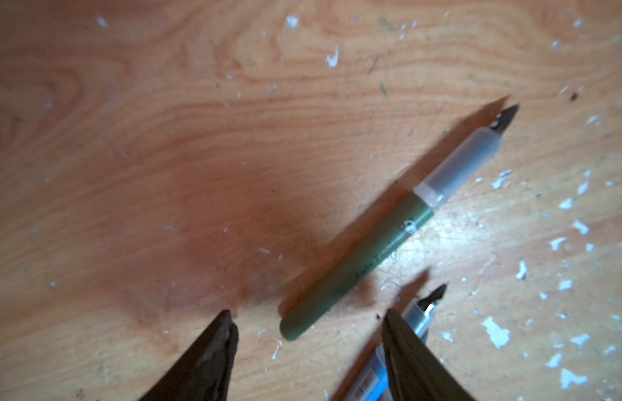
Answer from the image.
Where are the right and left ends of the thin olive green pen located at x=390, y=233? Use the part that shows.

x=523, y=107 and x=281, y=335

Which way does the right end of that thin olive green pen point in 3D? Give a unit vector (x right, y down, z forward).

[0.68, -0.70, -0.22]

